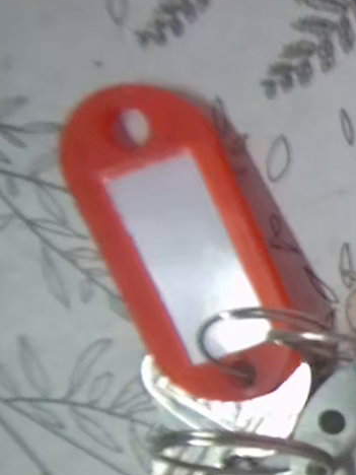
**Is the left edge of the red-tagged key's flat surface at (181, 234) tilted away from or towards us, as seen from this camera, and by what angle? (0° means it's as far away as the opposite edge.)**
30° away from us

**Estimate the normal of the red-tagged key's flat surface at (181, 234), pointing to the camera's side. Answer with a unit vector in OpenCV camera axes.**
[-0.50, -0.05, -0.87]

